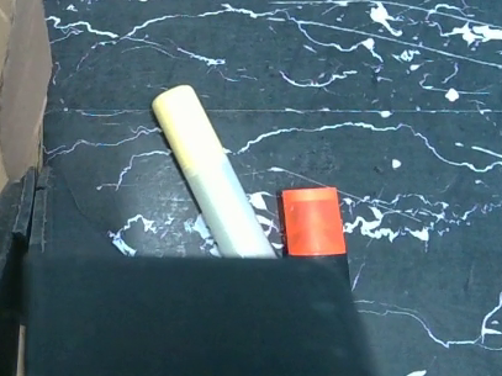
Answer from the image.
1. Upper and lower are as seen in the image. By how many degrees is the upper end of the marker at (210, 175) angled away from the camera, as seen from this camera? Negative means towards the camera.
-2
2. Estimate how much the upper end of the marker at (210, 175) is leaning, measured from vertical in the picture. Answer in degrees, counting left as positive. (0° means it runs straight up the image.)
25
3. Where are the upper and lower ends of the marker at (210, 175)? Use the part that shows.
(170, 89) and (252, 266)
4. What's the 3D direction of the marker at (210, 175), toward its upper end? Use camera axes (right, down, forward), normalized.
[-0.40, -0.91, -0.08]
